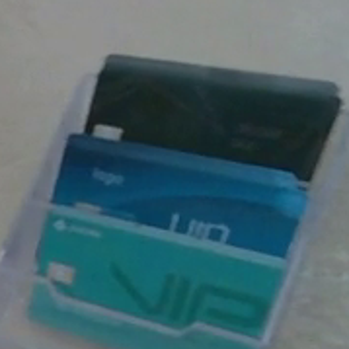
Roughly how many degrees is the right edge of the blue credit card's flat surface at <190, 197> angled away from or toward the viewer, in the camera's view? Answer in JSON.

{"direction": "toward", "degrees": 7}

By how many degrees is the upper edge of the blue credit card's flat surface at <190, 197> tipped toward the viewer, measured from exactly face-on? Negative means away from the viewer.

4

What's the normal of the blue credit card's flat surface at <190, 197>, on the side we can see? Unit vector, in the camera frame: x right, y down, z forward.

(-0.14, 0.04, -0.99)

